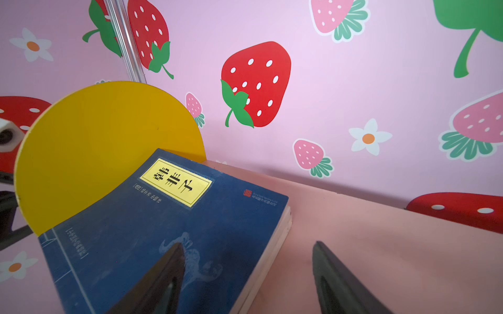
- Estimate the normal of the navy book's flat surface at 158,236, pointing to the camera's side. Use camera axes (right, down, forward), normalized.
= [-0.14, -0.83, -0.54]
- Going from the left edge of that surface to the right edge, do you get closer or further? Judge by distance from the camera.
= closer
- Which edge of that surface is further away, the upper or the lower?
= upper
